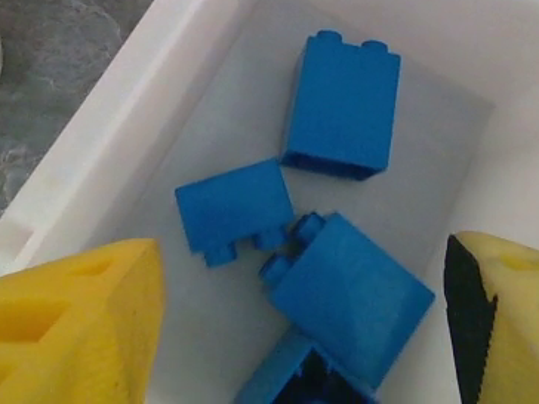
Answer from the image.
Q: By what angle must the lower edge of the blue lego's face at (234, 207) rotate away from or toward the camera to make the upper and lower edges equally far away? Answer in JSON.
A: {"turn": "away", "degrees": 4}
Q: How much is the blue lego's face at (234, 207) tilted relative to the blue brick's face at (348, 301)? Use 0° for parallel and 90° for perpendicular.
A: 2°
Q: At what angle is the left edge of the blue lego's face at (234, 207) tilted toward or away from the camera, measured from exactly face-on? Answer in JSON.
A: {"direction": "toward", "degrees": 1}
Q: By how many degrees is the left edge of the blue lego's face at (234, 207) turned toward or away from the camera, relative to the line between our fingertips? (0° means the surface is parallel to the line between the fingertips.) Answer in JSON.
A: {"direction": "toward", "degrees": 8}
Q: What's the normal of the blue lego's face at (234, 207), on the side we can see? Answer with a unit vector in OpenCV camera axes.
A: (0.07, -0.08, -0.99)
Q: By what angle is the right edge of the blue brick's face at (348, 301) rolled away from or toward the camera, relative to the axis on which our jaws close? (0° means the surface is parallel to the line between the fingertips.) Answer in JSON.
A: {"direction": "away", "degrees": 7}
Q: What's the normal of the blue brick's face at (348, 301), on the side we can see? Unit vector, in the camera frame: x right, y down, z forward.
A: (0.05, -0.10, -0.99)
